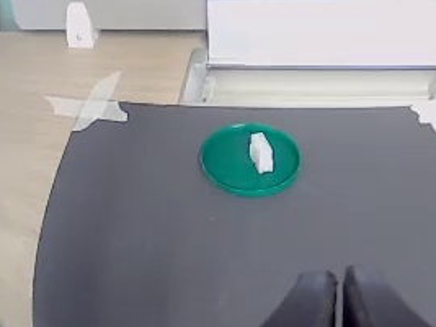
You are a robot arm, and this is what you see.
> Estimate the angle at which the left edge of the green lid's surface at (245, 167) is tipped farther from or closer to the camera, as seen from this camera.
3° farther from the camera
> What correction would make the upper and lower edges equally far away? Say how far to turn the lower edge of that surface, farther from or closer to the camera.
turn it 45° farther from the camera
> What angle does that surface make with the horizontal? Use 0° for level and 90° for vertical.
1°
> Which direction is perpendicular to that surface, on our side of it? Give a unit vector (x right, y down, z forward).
(-0.07, -0.71, -0.70)
